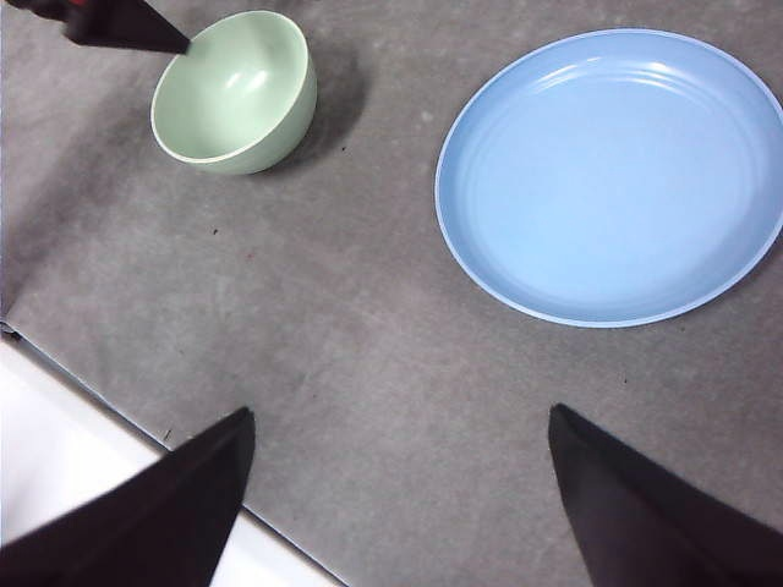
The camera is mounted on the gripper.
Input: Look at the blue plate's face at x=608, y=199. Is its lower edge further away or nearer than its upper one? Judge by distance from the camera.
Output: Nearer.
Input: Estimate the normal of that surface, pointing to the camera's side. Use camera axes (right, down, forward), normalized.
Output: x=-0.35, y=-0.33, z=-0.88
